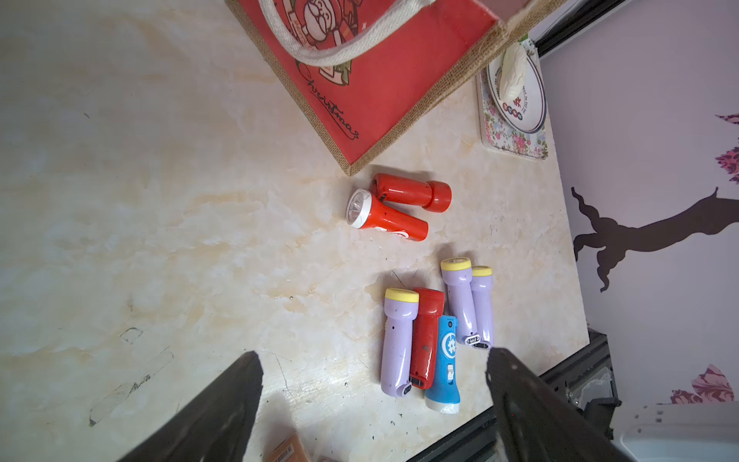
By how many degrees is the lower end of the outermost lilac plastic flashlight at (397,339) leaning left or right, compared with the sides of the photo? Left by 4°.
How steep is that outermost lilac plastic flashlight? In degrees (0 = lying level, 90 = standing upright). 4°.
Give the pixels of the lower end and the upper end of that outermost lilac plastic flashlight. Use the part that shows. (393,396) and (401,289)
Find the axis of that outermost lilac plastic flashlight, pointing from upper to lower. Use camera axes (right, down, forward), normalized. [-0.09, 0.99, -0.08]
